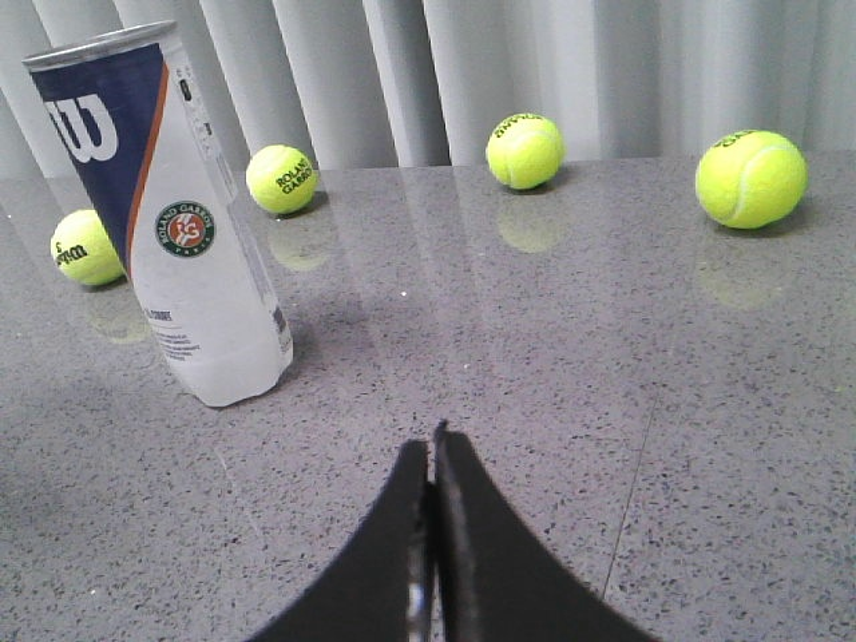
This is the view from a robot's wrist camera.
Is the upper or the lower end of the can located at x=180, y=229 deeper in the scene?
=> lower
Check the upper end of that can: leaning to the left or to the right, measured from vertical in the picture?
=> left
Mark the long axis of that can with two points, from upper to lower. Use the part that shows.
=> x=93, y=37 and x=255, y=395
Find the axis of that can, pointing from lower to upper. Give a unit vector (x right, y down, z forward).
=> (-0.19, -0.80, -0.57)
